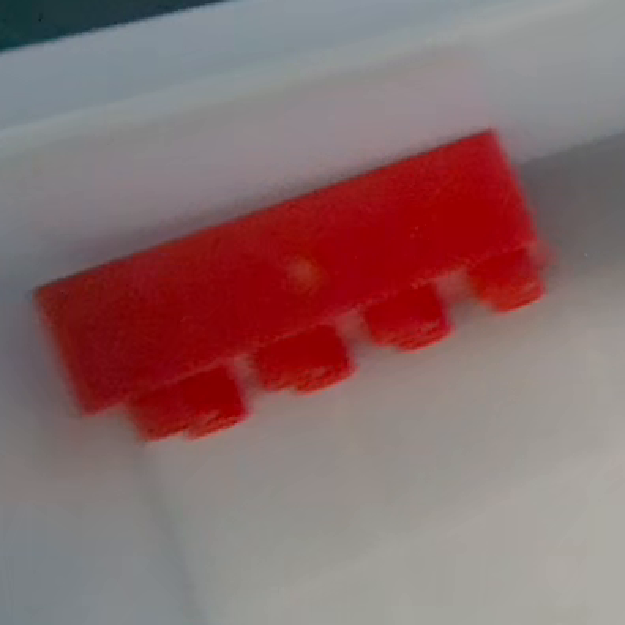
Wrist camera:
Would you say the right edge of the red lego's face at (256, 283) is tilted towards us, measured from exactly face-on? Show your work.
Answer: Normal (right, down, forward): (-0.26, -0.05, -0.97)
Result: yes
